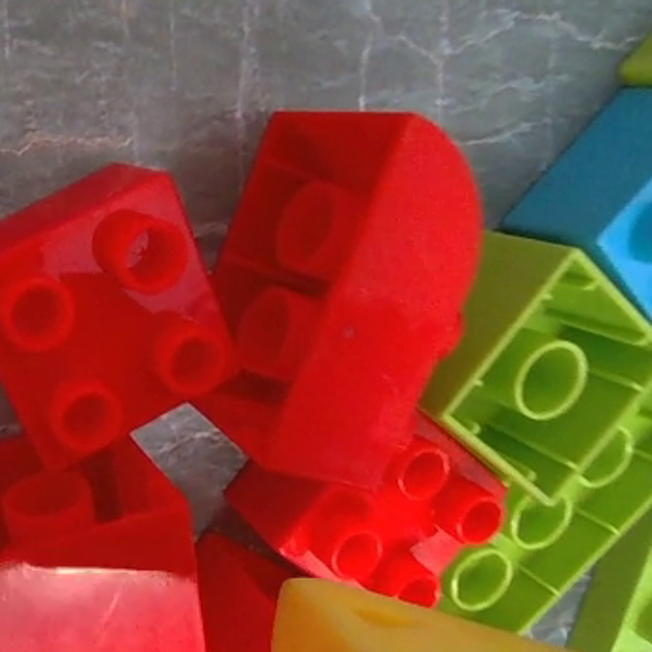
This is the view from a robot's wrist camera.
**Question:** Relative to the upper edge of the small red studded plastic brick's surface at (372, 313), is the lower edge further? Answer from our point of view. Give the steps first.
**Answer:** Normal (right, down, forward): (0.52, 0.26, -0.81)
Result: yes

